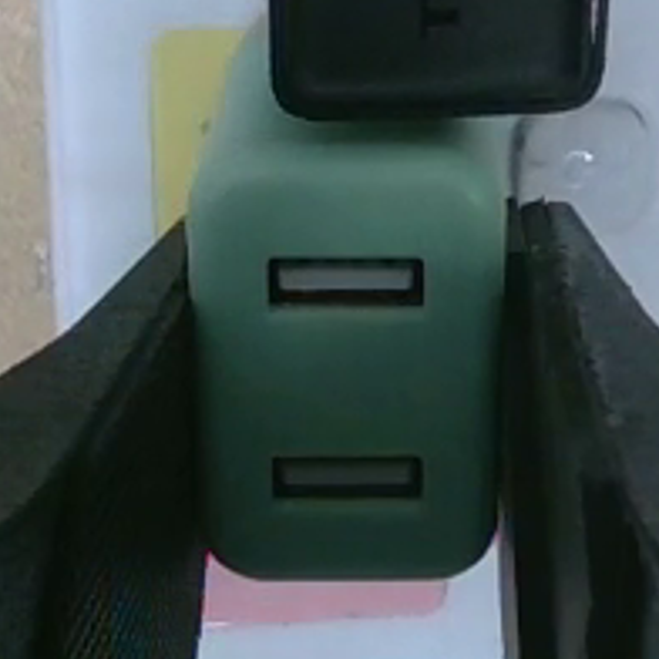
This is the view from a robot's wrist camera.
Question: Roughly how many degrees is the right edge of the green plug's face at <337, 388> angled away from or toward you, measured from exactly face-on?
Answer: 1 degree toward

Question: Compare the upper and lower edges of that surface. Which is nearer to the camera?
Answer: upper

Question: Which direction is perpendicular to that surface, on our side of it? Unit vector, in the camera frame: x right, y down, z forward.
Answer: x=-0.02, y=0.45, z=-0.89

